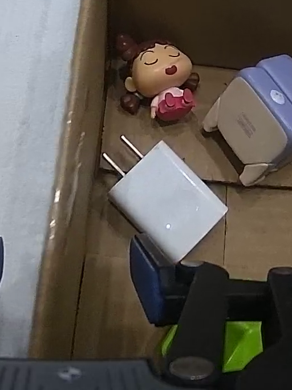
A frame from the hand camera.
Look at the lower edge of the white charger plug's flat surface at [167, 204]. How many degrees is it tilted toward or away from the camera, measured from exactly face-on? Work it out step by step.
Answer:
Normal (right, down, forward): x=0.12, y=-0.10, z=-0.99
Result: 5° toward the camera.
